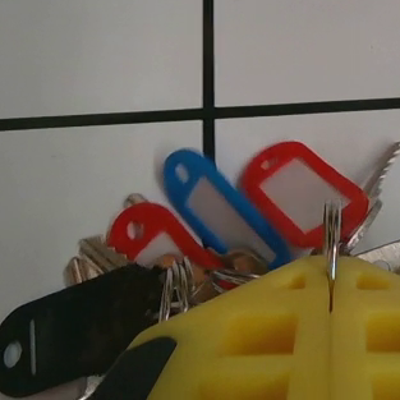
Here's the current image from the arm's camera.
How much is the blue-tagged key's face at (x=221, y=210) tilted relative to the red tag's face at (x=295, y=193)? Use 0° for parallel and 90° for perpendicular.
1 degree.
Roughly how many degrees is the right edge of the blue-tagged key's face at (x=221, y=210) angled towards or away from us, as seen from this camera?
6 degrees towards.
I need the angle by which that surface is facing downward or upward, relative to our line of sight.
8 degrees up.
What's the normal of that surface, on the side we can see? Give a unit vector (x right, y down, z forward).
(-0.15, -0.17, -0.97)
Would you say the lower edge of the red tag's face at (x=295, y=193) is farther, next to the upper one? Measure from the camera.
No.
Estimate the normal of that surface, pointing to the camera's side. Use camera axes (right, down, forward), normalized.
(-0.14, -0.18, -0.97)
